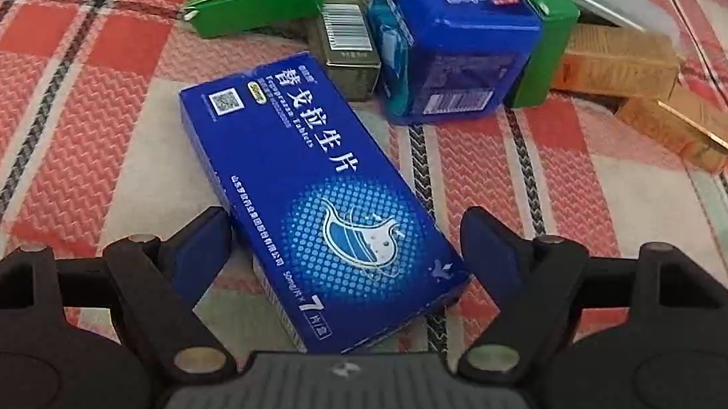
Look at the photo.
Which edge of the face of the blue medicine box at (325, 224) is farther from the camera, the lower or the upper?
upper

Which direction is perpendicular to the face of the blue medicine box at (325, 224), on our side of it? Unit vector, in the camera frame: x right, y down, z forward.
[0.10, -0.52, -0.85]

